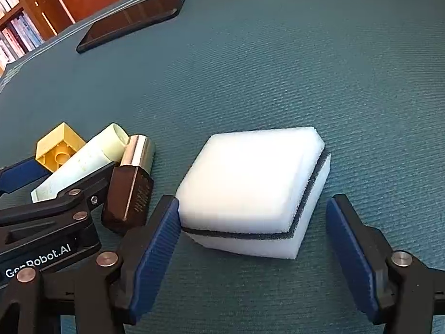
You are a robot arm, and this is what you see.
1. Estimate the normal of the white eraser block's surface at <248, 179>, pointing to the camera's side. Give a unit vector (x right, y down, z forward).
(-0.40, -0.62, -0.67)
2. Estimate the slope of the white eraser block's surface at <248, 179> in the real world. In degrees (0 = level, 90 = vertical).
9 degrees
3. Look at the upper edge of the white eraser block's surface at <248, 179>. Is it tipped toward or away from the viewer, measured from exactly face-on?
Away from the viewer
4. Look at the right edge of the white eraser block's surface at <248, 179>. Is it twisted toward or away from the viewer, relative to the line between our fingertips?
Toward the viewer
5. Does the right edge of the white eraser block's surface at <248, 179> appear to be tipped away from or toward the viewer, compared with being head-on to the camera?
Toward the viewer
